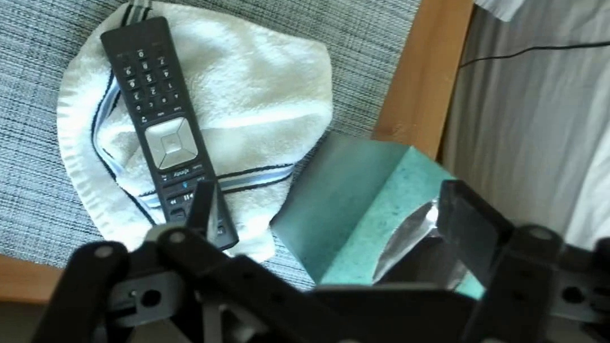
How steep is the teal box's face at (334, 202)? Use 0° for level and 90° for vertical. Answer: 88°.
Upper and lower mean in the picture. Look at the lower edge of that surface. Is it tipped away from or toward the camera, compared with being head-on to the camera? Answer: Toward.
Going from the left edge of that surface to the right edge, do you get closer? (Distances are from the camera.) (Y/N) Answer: Y
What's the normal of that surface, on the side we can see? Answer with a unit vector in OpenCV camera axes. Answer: (-0.82, -0.41, -0.41)
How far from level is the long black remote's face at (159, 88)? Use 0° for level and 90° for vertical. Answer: 5°.
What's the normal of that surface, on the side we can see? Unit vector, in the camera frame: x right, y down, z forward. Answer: (0.26, 0.24, -0.94)
